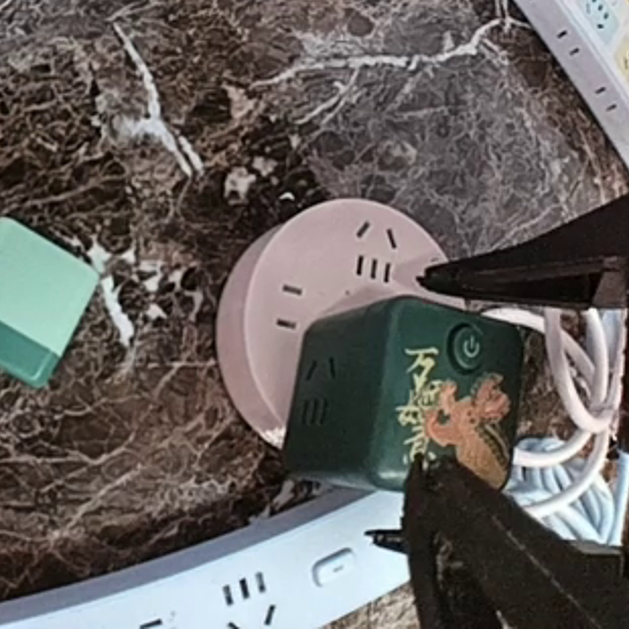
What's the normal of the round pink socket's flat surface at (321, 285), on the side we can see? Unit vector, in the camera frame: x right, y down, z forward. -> [0.47, -0.18, -0.87]
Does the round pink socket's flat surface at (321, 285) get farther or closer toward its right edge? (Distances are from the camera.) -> farther
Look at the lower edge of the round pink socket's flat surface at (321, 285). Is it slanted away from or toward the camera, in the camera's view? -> toward the camera
